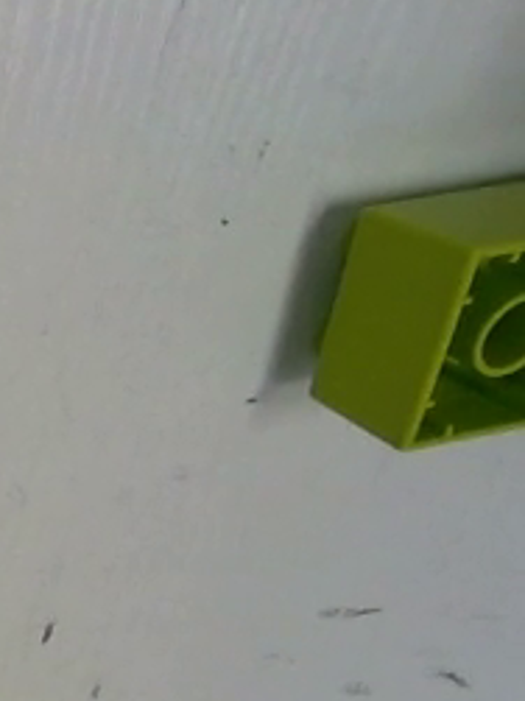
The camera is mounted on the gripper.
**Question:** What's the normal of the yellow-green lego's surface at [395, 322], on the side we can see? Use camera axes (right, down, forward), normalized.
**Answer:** (-0.75, 0.10, -0.65)

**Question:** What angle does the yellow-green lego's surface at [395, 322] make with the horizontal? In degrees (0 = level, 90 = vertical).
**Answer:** 89°.

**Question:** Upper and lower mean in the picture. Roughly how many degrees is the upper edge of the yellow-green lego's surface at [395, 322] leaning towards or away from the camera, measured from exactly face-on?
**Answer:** Towards by 7°.

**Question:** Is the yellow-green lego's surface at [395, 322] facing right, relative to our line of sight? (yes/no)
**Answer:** No.

